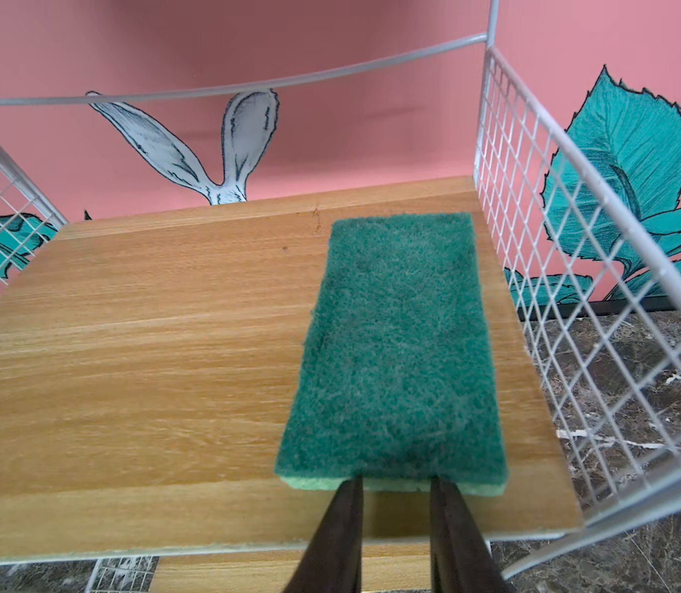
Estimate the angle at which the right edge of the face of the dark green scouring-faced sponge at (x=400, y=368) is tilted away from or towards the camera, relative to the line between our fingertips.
6 degrees towards

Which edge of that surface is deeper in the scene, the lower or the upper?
upper

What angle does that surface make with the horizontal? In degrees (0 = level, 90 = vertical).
1 degree

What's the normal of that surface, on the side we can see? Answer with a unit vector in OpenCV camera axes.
[-0.22, -0.64, -0.73]

